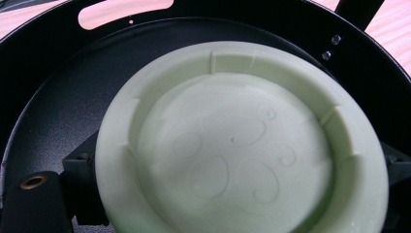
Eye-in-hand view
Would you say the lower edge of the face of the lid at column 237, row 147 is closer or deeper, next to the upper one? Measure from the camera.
Closer
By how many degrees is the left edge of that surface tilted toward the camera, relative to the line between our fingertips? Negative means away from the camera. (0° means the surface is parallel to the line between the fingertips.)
1
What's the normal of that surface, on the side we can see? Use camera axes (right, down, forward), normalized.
[0.01, -0.52, -0.85]
